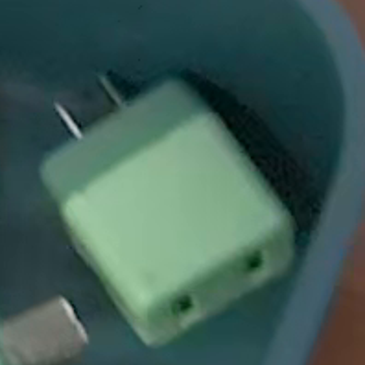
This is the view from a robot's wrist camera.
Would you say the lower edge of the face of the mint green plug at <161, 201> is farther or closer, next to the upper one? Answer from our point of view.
Closer.

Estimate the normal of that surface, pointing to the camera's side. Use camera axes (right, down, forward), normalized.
x=-0.17, y=-0.31, z=-0.94

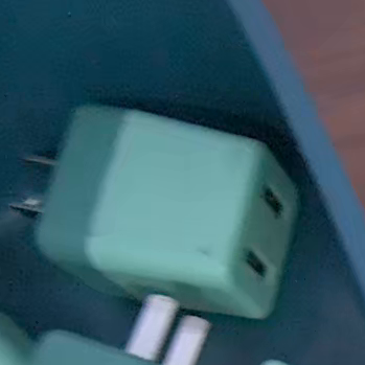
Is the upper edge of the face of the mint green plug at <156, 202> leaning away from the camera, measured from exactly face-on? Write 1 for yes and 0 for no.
1

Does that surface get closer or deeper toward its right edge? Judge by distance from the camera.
Closer.

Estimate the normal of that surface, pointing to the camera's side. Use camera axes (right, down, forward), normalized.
x=-0.45, y=-0.44, z=-0.78

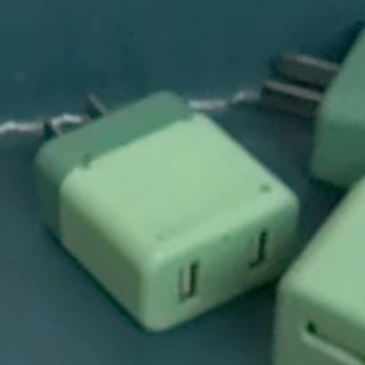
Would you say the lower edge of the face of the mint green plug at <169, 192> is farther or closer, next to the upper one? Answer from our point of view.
Closer.

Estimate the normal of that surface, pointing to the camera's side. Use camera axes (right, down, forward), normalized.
x=0.04, y=-0.70, z=-0.71

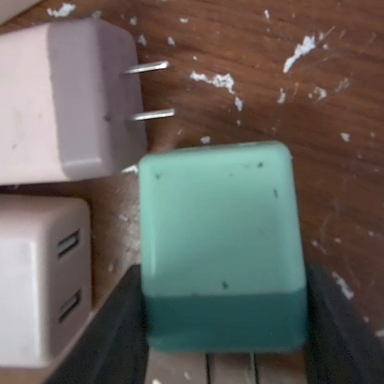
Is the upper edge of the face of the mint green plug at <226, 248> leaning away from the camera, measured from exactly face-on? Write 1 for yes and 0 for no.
0

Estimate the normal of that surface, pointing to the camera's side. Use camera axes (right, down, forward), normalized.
x=-0.18, y=0.12, z=-0.98

